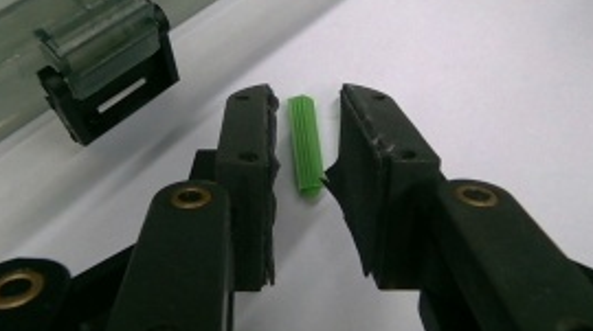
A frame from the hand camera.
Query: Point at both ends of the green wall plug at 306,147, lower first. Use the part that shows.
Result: 312,198 and 300,96
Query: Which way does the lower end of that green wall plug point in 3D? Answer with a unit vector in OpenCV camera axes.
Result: (0.11, 0.95, -0.29)
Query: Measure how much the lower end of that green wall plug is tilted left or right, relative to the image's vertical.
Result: 7 deg right.
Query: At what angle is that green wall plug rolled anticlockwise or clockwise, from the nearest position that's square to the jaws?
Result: 7 deg anticlockwise.
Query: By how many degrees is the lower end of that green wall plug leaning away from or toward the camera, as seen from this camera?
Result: 19 deg toward the camera.
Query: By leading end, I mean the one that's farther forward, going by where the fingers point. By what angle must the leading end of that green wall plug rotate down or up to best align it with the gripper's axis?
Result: Turn it 51 deg down.
